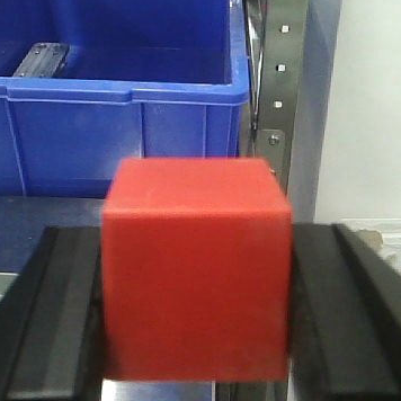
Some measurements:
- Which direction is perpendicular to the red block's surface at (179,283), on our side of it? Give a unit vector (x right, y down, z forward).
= x=0.15, y=0.55, z=-0.82
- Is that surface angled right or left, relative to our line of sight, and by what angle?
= Right by 9°.
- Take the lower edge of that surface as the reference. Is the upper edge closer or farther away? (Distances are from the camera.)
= Closer.
